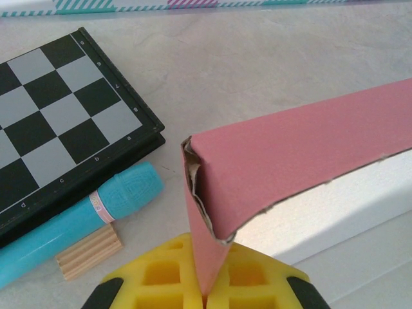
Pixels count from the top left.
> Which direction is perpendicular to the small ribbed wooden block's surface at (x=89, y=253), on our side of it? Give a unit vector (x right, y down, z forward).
[0.13, -0.34, -0.93]
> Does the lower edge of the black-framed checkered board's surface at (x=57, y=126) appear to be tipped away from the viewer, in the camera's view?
No.
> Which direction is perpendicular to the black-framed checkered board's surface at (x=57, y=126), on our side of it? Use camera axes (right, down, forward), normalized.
[0.13, -0.36, -0.92]
